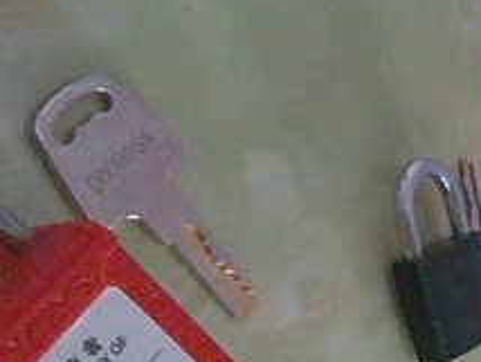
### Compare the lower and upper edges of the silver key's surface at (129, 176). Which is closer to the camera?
The lower edge

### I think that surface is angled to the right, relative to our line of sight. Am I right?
Yep

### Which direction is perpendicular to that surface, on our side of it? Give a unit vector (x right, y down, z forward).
x=0.69, y=-0.12, z=-0.72

